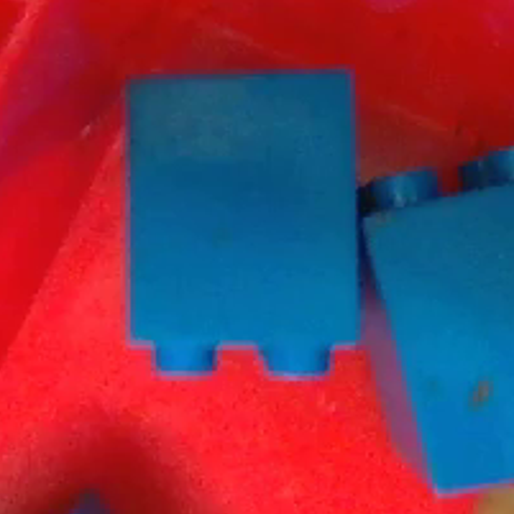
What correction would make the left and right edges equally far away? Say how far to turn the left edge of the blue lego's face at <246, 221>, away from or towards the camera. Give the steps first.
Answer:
Normal (right, down, forward): x=0.02, y=0.01, z=-1.00
Result: turn it 1° away from the camera
